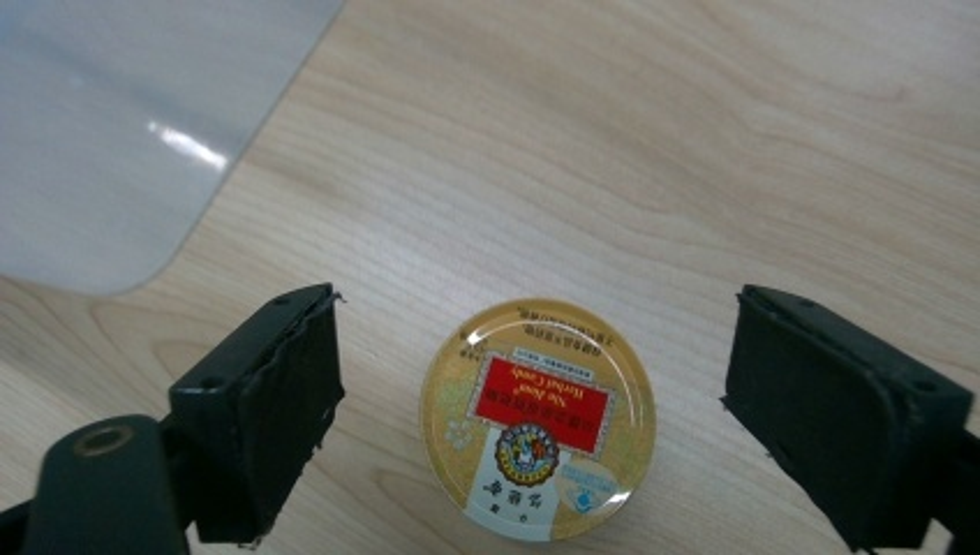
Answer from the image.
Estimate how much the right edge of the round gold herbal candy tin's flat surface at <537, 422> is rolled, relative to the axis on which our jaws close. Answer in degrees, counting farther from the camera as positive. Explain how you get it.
Normal (right, down, forward): (-0.01, -0.23, -0.97)
Line between the fingertips: (1.00, 0.01, 0.01)
Result: -1
